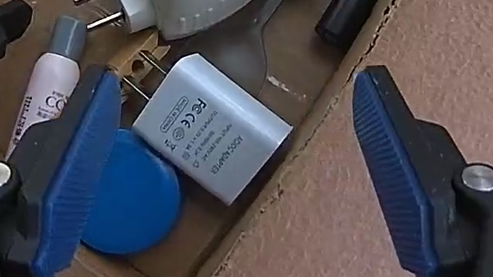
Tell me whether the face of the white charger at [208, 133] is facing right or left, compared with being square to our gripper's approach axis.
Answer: left
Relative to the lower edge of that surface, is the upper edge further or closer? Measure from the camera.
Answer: closer
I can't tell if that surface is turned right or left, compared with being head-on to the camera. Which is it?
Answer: left
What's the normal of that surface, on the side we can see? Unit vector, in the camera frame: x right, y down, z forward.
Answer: x=-0.24, y=0.26, z=-0.94
